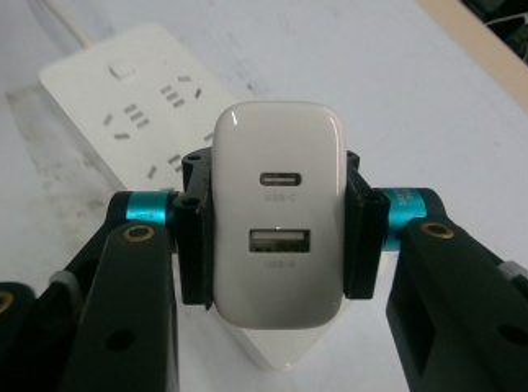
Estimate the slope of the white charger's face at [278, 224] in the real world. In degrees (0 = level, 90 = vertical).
30 deg
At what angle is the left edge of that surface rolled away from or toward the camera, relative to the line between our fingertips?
away by 2 deg
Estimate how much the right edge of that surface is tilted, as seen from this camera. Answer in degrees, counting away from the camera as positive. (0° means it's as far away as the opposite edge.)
5
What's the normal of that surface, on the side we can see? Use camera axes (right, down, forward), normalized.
(0.04, 0.04, -1.00)
